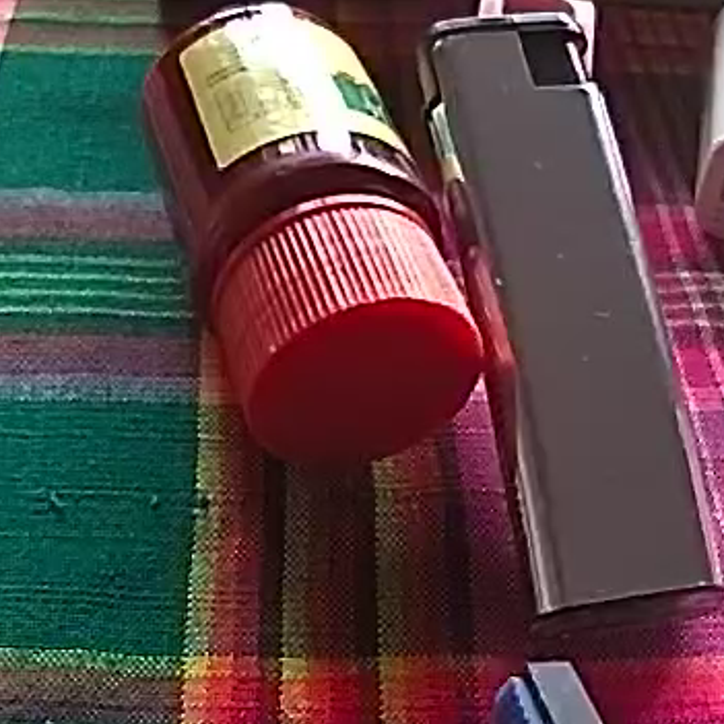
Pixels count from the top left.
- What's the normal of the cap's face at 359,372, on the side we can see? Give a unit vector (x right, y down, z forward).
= x=0.26, y=0.67, z=-0.70
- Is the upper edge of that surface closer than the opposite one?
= Yes
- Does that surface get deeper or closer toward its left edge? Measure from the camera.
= Closer
